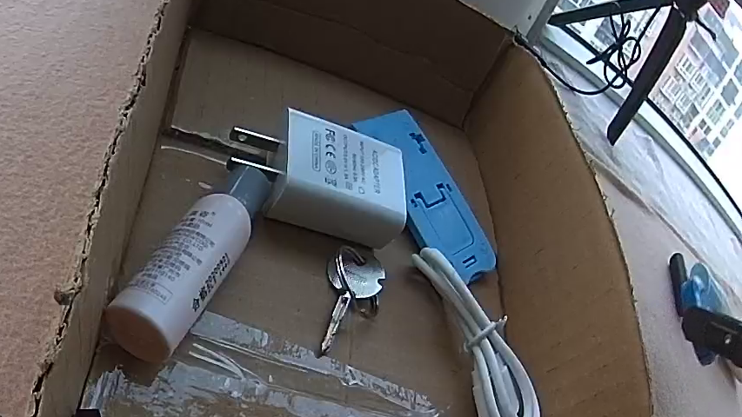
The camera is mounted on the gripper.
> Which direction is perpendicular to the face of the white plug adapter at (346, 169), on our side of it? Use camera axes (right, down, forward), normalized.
[0.52, -0.45, -0.73]
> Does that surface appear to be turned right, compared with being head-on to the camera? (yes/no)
yes
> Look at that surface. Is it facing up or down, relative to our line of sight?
up
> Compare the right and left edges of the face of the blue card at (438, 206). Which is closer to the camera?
the left edge
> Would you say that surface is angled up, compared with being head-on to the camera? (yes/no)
yes
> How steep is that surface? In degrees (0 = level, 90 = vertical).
8°
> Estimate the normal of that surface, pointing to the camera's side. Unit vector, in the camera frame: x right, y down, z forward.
[0.50, -0.49, -0.72]
